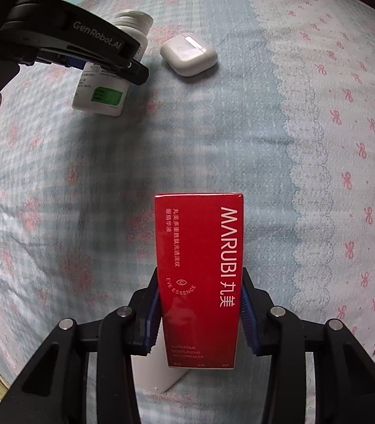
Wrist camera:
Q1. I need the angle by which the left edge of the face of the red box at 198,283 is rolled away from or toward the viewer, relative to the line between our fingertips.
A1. 5° away

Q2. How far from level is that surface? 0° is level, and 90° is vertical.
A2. 3°

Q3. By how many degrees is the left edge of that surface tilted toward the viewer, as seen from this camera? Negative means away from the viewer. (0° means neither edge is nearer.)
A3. -5

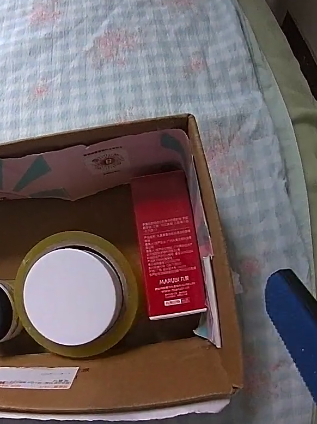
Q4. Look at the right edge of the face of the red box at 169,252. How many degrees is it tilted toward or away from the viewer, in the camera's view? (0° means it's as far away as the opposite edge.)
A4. 2° away

